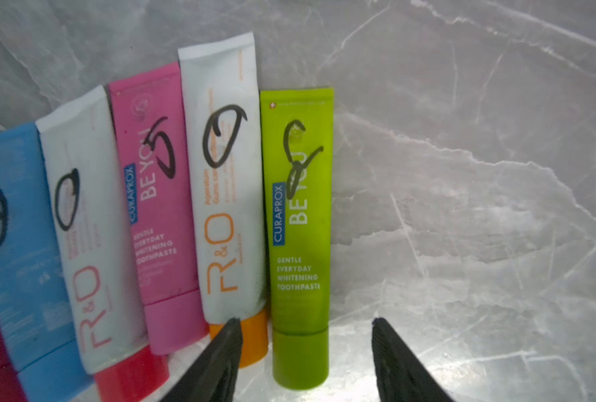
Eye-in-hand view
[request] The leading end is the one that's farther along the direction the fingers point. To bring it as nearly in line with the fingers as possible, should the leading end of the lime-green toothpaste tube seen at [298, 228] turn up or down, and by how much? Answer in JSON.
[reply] {"turn": "down", "degrees": 61}
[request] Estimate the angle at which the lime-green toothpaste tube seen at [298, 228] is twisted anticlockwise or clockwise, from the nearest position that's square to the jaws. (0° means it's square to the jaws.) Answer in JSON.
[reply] {"direction": "anticlockwise", "degrees": 2}
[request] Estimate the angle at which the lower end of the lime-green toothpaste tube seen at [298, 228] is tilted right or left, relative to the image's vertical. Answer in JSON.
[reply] {"direction": "right", "degrees": 2}
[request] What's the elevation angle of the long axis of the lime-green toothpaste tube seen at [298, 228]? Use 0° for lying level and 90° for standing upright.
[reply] 4°
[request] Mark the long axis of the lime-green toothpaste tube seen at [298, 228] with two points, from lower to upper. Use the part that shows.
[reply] [304, 389] and [293, 87]
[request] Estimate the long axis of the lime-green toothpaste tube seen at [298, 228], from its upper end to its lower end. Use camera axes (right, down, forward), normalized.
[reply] [0.04, 1.00, -0.05]
